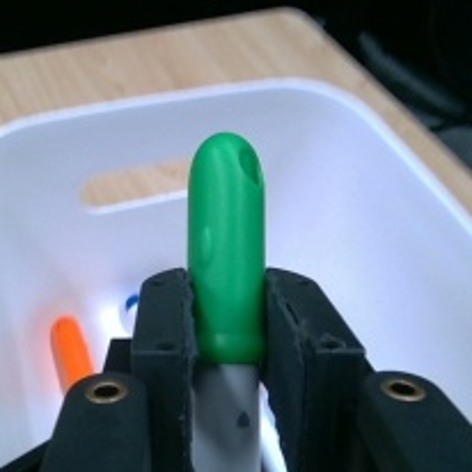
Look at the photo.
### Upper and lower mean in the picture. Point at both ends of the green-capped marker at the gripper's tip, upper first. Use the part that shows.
(227, 133) and (228, 363)

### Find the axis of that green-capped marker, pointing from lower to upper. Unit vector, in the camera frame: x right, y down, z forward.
[-0.01, -0.94, 0.33]

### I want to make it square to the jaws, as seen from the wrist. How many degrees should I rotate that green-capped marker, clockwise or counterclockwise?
turn it 1 deg counterclockwise

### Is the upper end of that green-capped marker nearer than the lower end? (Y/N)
N

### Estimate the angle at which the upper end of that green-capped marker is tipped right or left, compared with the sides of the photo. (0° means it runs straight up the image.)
0 deg

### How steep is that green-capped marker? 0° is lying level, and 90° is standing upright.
20 deg

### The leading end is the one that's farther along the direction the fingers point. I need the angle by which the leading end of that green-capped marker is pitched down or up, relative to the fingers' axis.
57 deg up

